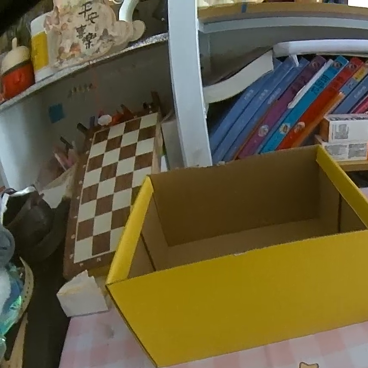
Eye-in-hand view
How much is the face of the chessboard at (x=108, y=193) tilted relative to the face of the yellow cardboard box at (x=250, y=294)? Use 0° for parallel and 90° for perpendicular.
61°
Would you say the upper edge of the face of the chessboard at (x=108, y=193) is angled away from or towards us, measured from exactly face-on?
Away from us
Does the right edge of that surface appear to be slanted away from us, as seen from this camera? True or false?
False
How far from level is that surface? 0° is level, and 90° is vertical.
29°
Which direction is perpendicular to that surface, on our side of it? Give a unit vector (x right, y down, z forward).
(-0.25, -0.59, -0.77)
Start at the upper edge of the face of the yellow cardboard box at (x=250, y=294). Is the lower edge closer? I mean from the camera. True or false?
False
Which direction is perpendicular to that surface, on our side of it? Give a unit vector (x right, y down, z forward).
(-0.07, 0.41, -0.91)
